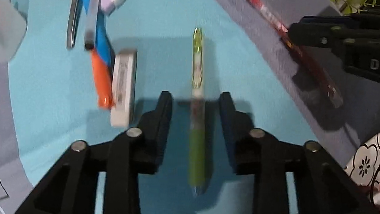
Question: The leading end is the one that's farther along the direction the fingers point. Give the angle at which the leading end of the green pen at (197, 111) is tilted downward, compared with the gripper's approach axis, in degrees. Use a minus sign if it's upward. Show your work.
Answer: Ends: upper (197, 27); lower (197, 194)
Axis, lower to upper (right, down, forward): x=0.01, y=-0.99, z=0.14
Fingers: x=0.03, y=-0.54, z=0.84
Result: -49

